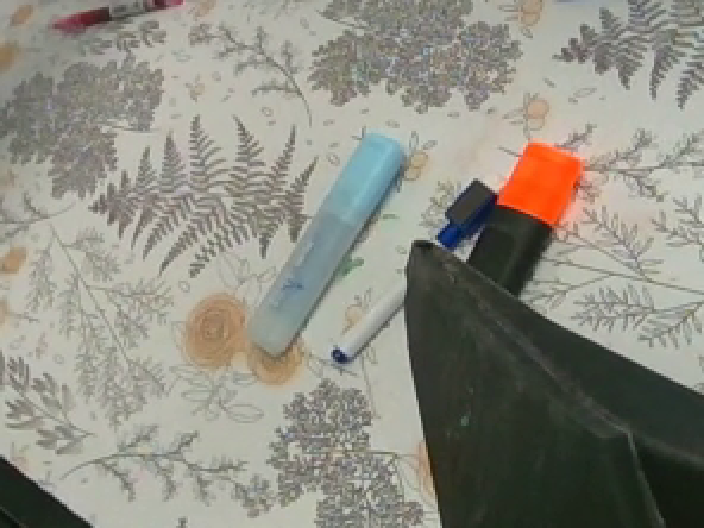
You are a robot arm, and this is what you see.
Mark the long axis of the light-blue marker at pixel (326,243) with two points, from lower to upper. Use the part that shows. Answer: (259,347) and (392,139)
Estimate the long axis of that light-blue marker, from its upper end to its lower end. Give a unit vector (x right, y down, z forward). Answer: x=-0.54, y=0.84, z=-0.01
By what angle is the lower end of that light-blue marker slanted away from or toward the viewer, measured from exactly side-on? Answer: 1 degree toward.
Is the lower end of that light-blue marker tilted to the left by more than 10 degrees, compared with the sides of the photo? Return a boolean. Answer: True
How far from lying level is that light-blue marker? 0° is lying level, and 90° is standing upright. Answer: 3 degrees.
